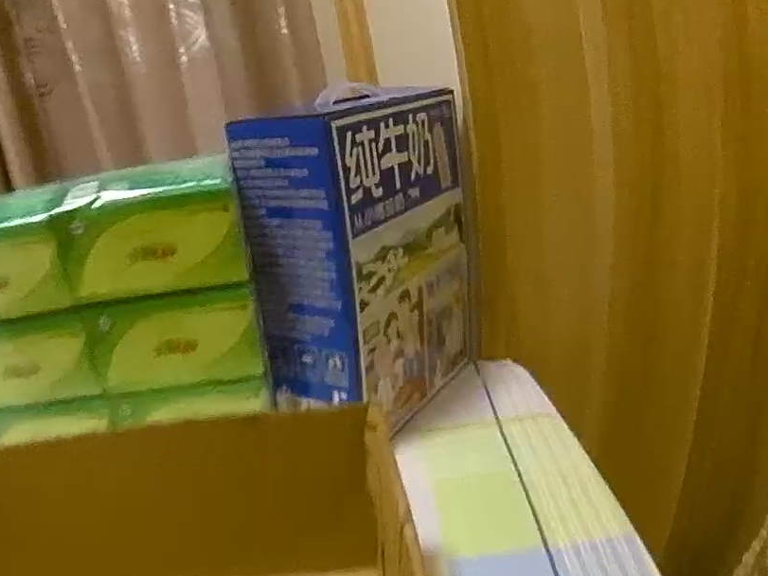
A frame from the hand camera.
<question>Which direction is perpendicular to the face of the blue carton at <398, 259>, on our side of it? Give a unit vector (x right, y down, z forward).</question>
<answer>[0.87, 0.11, -0.48]</answer>
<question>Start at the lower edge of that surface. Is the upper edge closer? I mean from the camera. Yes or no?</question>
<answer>yes</answer>
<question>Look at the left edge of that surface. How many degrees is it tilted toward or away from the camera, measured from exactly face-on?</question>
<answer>toward the camera by 62°</answer>
